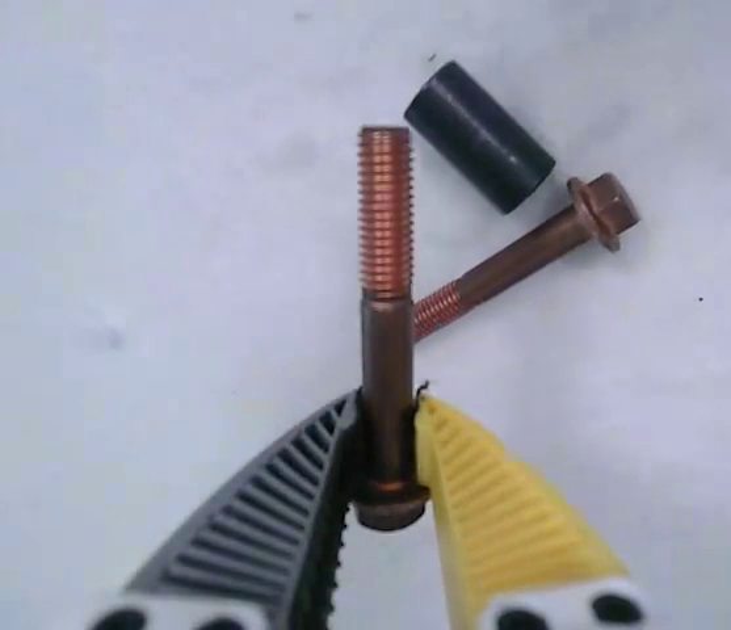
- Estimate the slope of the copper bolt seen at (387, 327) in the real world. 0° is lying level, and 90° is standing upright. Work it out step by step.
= Ends: upper (384, 127); lower (389, 529)
Axis, lower to upper (right, down, forward): x=-0.02, y=-0.97, z=-0.26
Up: x=-0.32, y=0.34, z=-0.89
Result: 5 degrees
